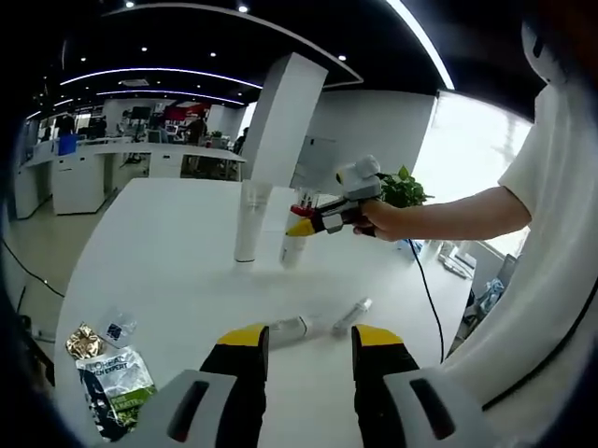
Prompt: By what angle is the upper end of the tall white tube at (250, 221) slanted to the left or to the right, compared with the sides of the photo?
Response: To the right by 13 degrees

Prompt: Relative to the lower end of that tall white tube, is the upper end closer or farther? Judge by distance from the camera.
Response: Closer

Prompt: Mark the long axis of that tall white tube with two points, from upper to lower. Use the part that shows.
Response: (260, 181) and (241, 262)

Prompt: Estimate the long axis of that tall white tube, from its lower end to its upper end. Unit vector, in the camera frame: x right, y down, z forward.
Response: [0.30, -0.89, -0.34]

